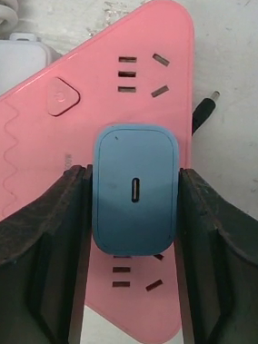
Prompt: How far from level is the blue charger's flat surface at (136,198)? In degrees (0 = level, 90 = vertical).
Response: 5°

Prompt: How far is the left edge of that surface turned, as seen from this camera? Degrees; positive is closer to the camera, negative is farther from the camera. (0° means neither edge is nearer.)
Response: 3

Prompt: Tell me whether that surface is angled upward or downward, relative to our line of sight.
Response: down

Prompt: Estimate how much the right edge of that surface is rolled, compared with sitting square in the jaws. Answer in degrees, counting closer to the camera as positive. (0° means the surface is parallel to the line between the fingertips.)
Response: -3

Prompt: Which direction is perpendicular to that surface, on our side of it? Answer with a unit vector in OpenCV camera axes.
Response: x=0.03, y=0.10, z=-0.99

